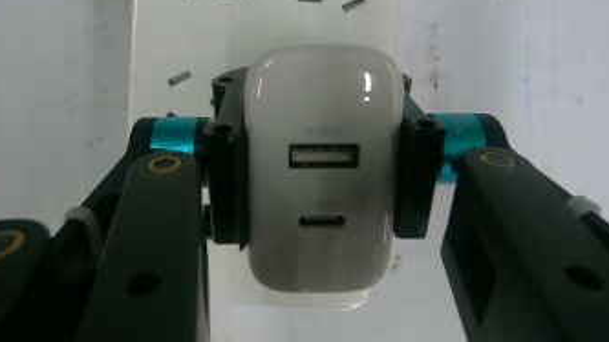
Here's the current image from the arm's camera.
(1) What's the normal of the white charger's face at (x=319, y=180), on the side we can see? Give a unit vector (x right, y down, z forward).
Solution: (0.04, 0.31, -0.95)
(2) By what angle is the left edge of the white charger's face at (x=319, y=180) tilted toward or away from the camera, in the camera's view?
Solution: Toward the camera by 5 degrees.
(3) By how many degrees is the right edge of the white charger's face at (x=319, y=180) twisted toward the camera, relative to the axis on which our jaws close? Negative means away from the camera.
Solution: 2
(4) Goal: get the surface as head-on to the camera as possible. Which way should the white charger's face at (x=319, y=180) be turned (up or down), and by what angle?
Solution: Turn it up by 19 degrees.
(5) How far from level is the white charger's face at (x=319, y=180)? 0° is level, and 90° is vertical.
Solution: 5 degrees.
